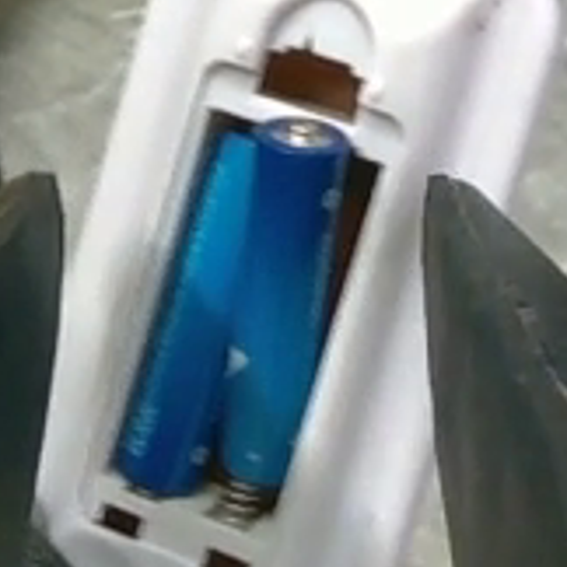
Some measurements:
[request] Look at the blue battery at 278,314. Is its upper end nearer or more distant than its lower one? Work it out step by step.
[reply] Ends: upper 310,119; lower 244,519
Axis, lower to upper (right, down, forward): [0.16, -0.96, -0.24]
Result: nearer
